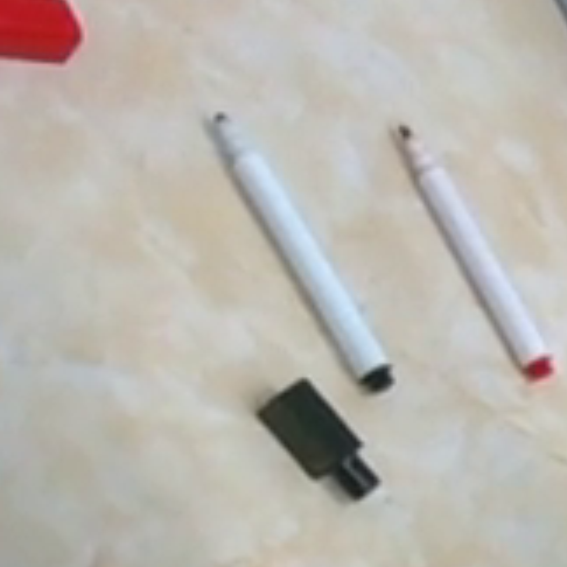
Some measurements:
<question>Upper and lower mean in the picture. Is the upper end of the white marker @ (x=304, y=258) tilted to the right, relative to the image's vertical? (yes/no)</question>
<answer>no</answer>
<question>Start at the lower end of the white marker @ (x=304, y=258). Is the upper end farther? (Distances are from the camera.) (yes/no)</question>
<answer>yes</answer>
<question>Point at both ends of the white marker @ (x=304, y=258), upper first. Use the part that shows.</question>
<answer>(x=216, y=116) and (x=385, y=389)</answer>
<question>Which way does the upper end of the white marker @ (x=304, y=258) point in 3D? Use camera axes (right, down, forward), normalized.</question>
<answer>(-0.48, -0.83, 0.28)</answer>
